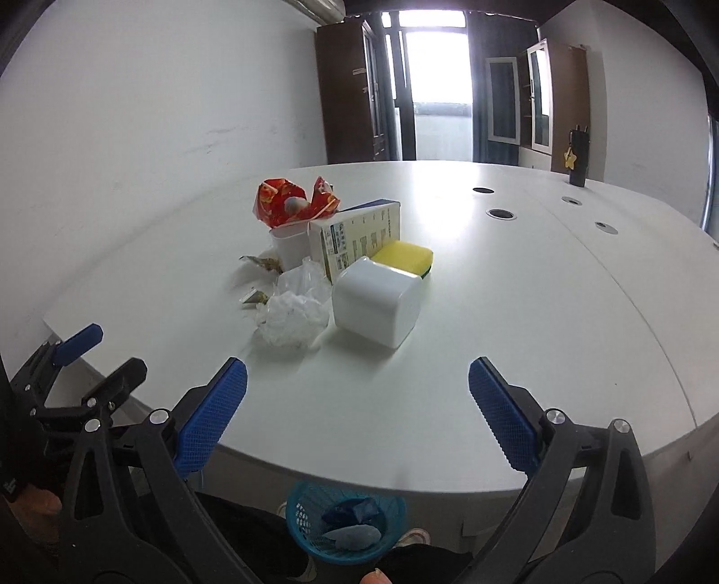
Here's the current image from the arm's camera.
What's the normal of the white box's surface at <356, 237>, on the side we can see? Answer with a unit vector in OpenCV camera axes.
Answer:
[0.60, 0.36, -0.71]
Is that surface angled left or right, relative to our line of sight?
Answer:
right
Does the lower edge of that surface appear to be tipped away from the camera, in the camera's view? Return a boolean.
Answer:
true
